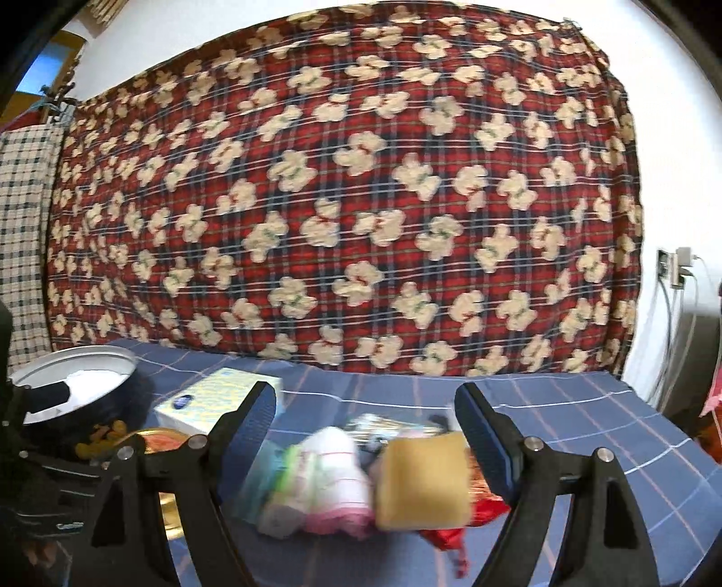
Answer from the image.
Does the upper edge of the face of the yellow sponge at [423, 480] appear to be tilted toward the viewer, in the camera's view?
No
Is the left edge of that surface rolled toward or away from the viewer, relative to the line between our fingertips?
Away from the viewer
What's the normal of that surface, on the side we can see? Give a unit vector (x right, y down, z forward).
[-0.23, -0.80, -0.56]
